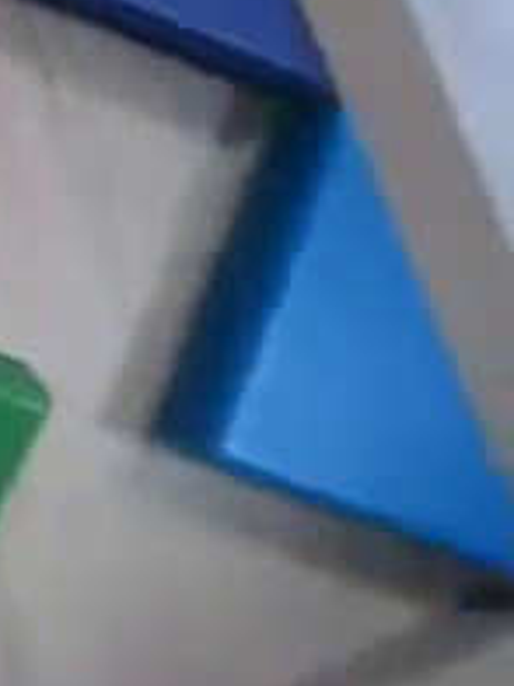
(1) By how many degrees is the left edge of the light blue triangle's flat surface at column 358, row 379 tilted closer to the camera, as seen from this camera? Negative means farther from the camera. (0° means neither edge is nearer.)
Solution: 38
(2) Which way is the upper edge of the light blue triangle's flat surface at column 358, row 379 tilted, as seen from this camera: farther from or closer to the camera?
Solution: Closer to the camera
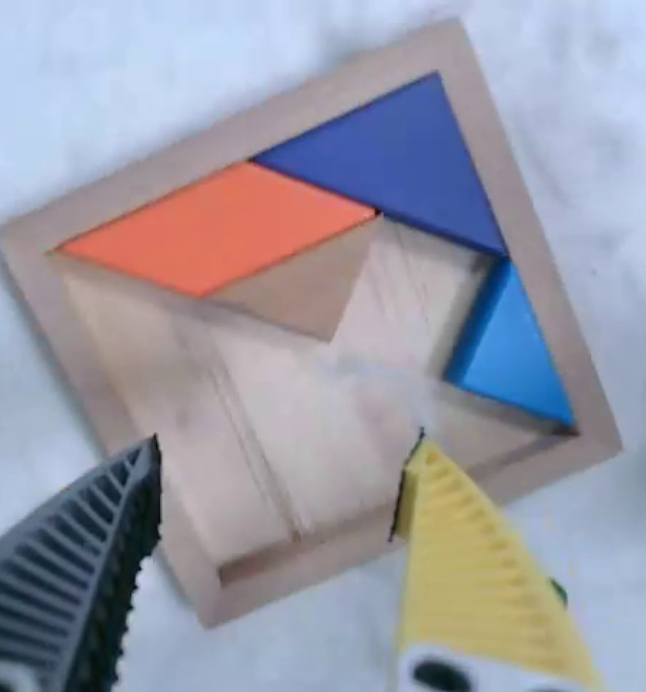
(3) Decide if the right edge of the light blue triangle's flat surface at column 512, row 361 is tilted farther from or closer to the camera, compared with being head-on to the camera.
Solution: Farther from the camera
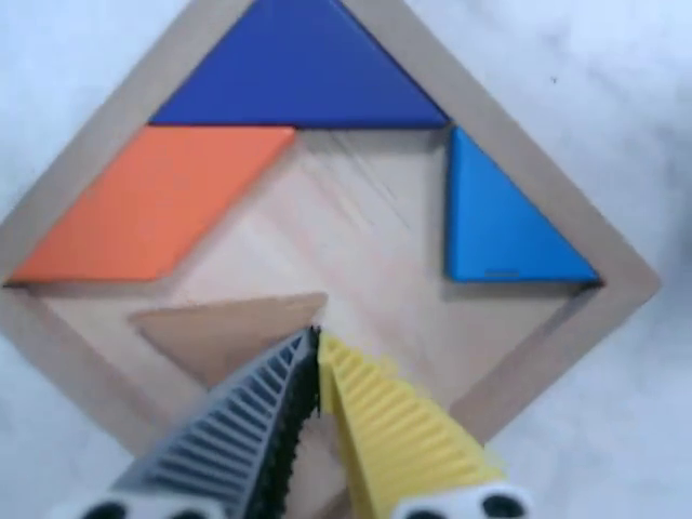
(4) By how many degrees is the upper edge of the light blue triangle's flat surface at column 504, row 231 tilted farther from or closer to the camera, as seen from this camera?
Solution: 3 deg closer to the camera
